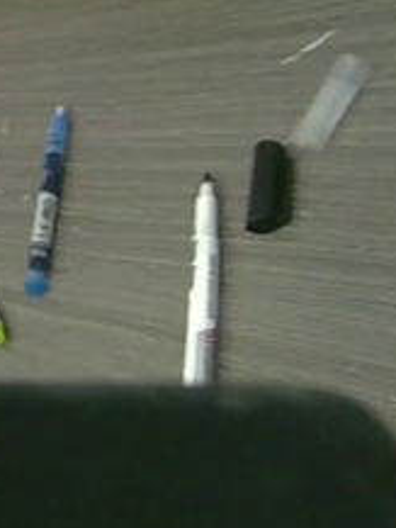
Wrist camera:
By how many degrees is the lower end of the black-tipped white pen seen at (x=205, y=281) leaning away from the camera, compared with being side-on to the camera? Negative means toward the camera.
-30
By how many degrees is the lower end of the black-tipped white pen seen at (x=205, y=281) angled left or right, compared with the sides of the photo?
3 degrees left
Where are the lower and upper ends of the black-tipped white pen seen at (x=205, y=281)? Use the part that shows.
(x=200, y=387) and (x=210, y=176)
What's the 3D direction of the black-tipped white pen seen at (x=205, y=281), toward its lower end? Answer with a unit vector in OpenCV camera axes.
[-0.07, 0.86, -0.51]
